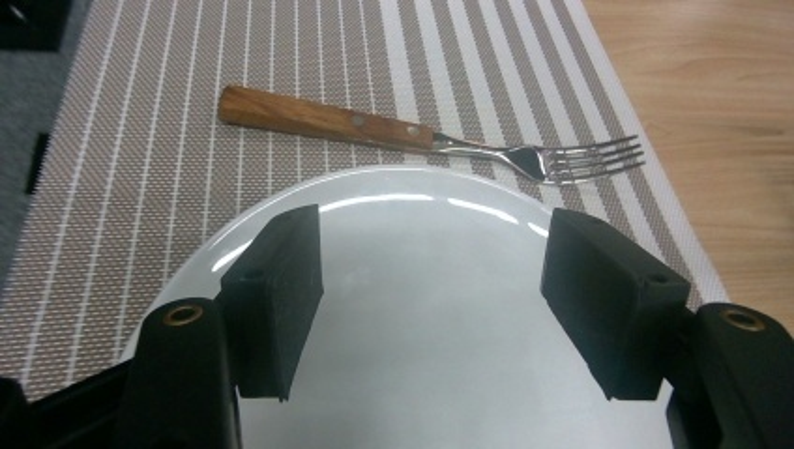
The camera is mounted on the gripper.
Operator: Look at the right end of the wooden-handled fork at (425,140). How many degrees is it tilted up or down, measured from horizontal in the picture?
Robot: 11 deg down
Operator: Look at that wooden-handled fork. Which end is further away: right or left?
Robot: The right end
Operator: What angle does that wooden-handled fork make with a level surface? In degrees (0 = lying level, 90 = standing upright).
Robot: 5 deg
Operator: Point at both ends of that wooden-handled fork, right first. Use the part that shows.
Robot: (637,182) and (218,100)
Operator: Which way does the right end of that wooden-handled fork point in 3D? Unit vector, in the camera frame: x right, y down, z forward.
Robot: (0.97, 0.14, 0.22)
